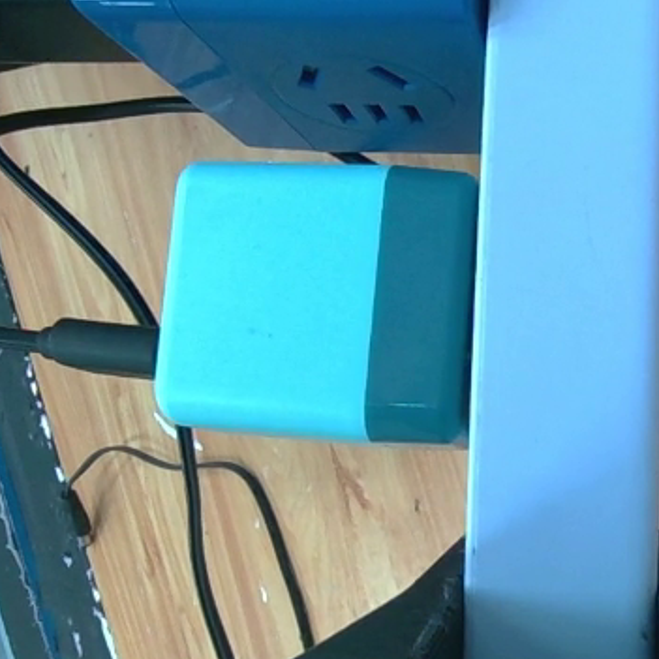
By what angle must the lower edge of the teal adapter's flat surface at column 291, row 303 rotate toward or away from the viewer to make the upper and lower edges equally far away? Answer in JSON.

{"turn": "away", "degrees": 13}

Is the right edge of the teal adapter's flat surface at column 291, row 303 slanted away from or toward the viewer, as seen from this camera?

Toward

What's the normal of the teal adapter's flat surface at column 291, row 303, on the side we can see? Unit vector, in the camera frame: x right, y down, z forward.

(-0.38, -0.18, -0.91)

